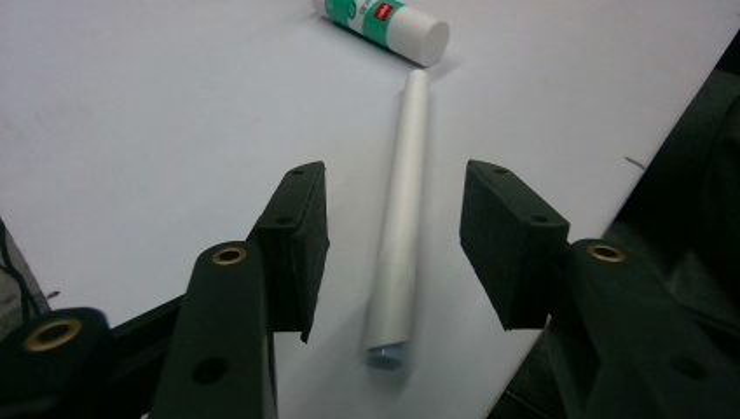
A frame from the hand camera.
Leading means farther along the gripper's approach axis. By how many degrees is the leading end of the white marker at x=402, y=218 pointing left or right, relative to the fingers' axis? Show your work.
Ends: upper x=419, y=70; lower x=384, y=368
Axis, lower to upper (right, down, forward): [0.15, -0.76, 0.63]
Fingers: [0.00, -0.30, 0.95]
Result: 10 degrees right
